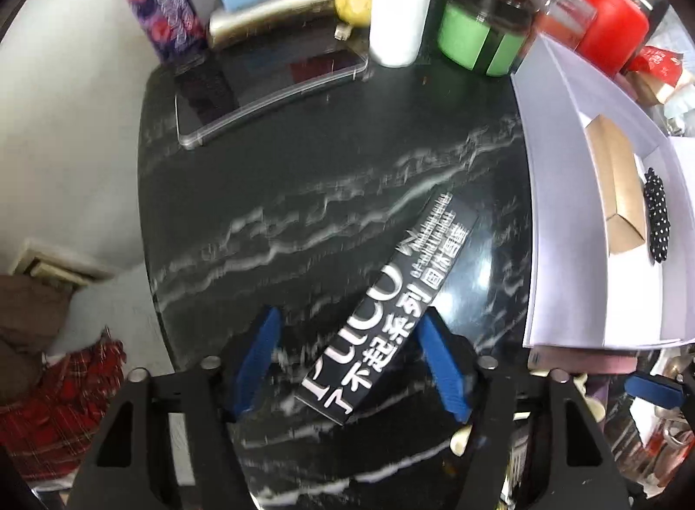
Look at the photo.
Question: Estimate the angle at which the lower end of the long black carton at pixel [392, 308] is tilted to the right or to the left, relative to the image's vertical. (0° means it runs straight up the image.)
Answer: to the left by 34°

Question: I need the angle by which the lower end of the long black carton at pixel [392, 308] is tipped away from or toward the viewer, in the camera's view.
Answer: toward the viewer by 8°

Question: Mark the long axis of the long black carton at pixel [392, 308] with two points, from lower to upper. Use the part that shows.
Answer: [314, 411] and [460, 196]

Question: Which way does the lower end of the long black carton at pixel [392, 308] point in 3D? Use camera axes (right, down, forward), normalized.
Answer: (-0.58, 0.80, -0.17)

